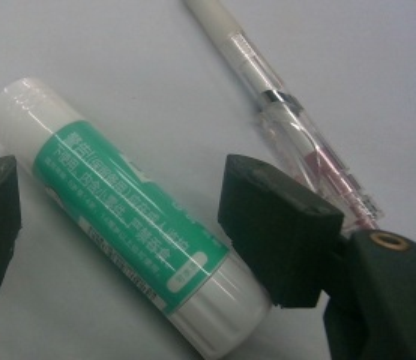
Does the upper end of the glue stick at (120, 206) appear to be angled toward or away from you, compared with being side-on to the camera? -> away from me
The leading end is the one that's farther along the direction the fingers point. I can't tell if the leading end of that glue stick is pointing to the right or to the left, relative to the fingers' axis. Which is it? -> to the left
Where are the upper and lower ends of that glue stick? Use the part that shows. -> (6, 88) and (246, 336)
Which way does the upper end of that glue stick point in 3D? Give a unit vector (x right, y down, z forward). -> [-0.73, -0.67, 0.12]
